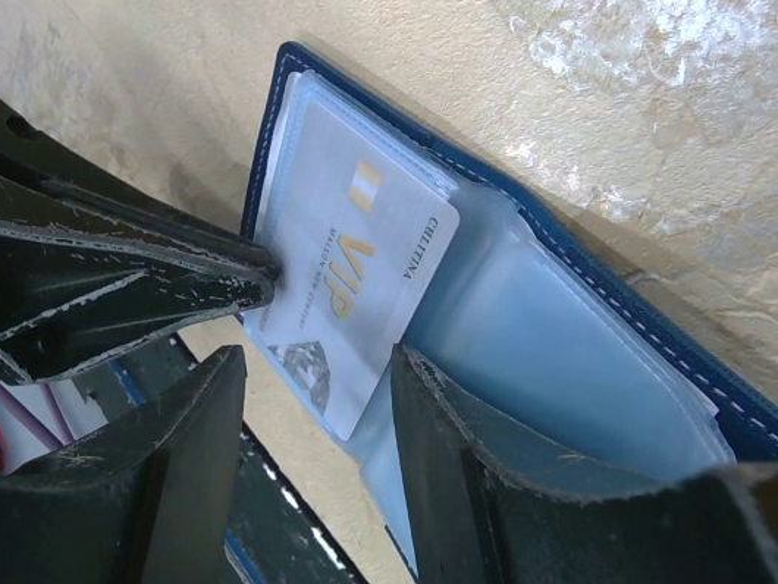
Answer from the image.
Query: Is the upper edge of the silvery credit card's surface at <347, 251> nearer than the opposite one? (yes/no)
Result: yes
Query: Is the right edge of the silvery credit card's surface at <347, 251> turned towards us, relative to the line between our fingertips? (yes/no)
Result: yes
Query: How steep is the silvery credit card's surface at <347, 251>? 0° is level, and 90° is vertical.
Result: 3 degrees
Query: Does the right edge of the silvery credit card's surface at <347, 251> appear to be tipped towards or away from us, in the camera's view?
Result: towards
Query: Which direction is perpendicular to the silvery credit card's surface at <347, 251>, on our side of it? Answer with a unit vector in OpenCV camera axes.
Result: (-0.68, 0.23, -0.69)
